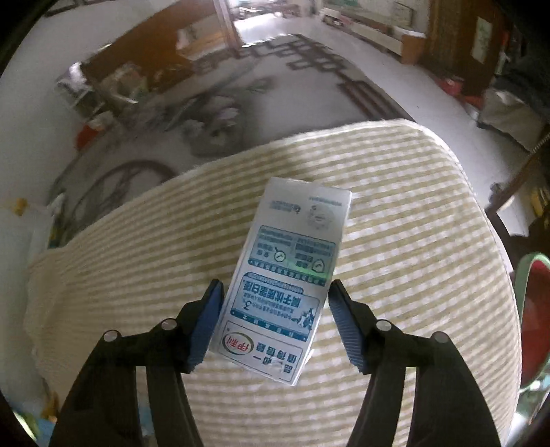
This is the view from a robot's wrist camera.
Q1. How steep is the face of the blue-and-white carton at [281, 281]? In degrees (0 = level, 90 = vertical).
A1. 3 degrees

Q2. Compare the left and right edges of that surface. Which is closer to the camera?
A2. right

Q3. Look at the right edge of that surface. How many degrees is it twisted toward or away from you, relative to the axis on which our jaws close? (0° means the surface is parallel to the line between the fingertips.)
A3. 14 degrees toward

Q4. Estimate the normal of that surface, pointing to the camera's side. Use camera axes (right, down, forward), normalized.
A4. [-0.24, -0.35, -0.91]

